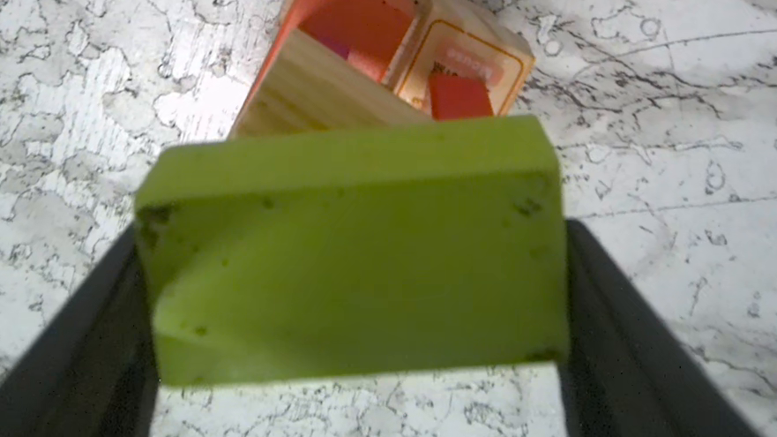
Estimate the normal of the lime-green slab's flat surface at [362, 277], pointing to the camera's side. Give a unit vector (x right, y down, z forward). x=-0.01, y=0.51, z=-0.86
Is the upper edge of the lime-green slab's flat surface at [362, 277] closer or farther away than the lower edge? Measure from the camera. closer
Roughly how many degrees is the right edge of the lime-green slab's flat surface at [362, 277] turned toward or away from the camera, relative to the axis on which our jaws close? 3 degrees toward
